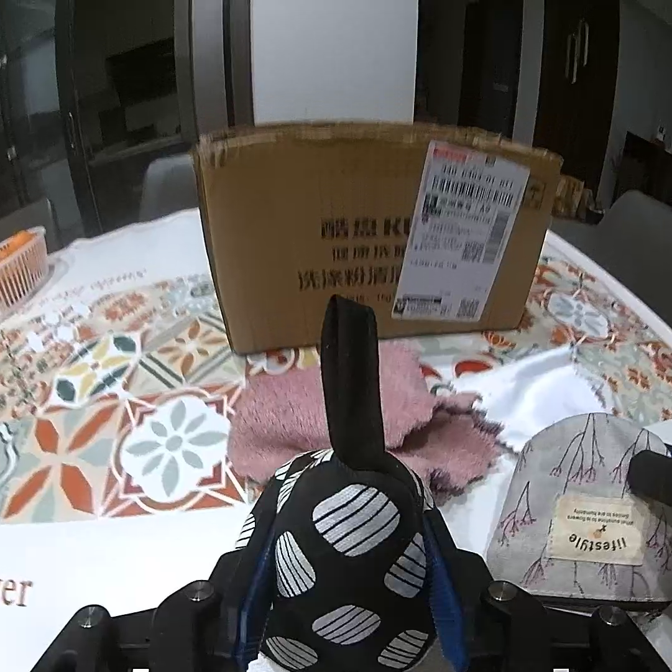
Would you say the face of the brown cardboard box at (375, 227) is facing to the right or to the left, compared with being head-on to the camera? To the right
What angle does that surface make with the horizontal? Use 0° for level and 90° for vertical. 89 deg
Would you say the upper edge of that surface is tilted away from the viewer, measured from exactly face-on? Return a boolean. False
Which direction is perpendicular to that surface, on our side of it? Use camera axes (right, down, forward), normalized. [0.17, 0.58, -0.80]
